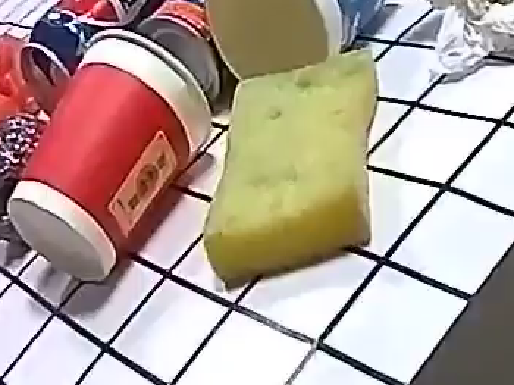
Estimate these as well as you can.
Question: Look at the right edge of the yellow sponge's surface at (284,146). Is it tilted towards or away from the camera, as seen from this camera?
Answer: towards the camera

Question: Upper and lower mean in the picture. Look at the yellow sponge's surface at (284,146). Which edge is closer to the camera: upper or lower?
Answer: the lower edge

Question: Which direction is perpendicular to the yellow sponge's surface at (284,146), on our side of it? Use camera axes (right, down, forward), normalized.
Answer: [-0.42, -0.73, -0.54]

